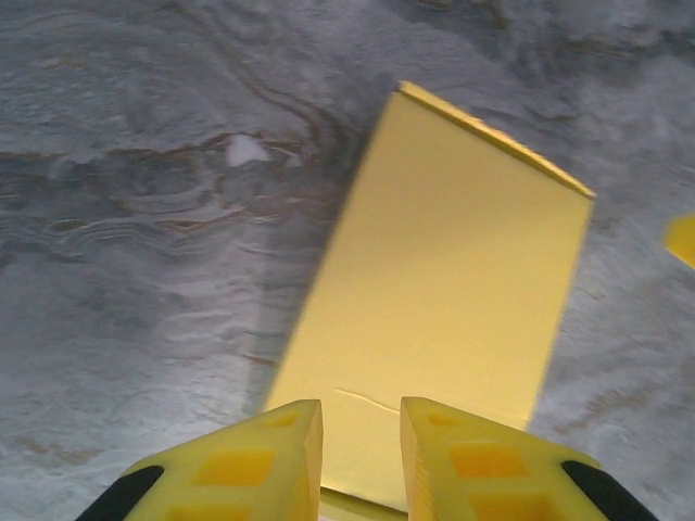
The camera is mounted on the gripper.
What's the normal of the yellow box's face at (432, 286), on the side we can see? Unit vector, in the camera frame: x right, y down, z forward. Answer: (0.26, -0.12, -0.96)
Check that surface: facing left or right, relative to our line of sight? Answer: Right
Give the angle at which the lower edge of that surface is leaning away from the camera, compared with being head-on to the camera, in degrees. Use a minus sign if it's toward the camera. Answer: -4
